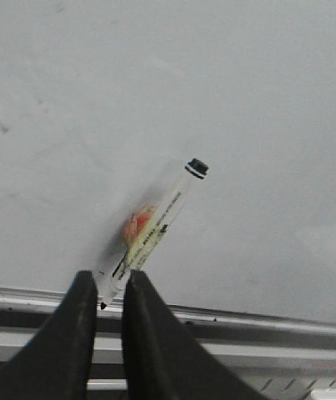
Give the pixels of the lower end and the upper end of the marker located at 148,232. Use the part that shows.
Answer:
98,306 and 198,159
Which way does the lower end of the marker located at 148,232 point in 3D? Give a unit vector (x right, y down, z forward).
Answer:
x=-0.54, y=0.81, z=0.23
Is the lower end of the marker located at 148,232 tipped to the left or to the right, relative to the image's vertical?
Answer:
to the left
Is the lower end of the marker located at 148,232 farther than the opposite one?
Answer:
yes
